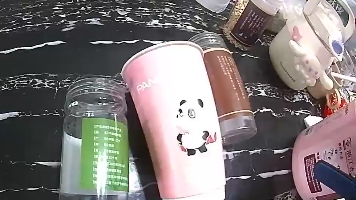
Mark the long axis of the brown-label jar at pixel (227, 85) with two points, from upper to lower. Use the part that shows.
(206, 30) and (240, 142)
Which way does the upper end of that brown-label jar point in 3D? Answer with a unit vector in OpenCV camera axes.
(-0.18, -0.91, 0.37)
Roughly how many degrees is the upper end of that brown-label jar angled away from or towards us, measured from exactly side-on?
Away by 24 degrees
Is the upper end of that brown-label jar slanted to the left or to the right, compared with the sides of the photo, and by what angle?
Left by 17 degrees
